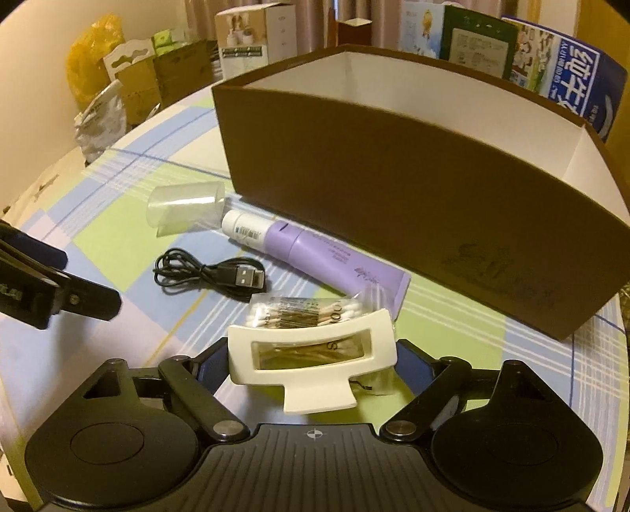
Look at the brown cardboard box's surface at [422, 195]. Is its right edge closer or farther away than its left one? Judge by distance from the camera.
closer
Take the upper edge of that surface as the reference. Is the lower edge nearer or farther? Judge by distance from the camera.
farther
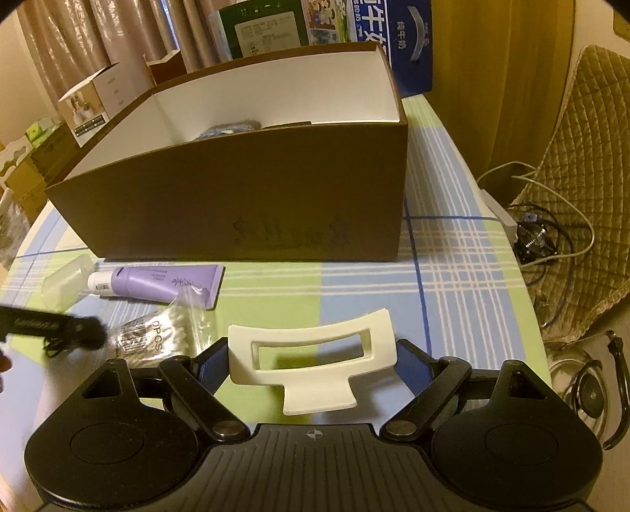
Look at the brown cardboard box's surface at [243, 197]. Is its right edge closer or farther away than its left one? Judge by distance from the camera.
closer
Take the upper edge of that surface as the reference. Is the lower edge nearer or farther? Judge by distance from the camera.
farther
